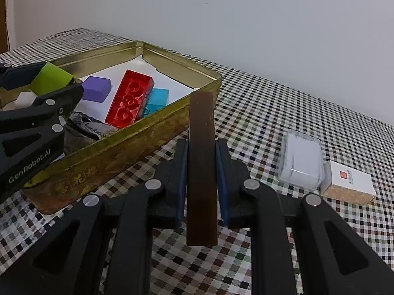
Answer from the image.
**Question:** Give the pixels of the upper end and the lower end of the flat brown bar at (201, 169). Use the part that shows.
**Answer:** (201, 89) and (201, 247)

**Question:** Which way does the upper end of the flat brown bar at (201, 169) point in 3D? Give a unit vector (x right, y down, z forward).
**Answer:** (0.01, -0.96, 0.29)

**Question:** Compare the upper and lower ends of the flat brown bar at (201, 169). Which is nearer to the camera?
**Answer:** lower

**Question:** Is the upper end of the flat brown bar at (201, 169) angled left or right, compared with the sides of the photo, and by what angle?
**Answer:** 0 degrees

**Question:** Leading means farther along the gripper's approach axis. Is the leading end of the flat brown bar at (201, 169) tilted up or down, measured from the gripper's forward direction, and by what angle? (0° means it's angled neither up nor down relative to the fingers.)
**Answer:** 43 degrees up

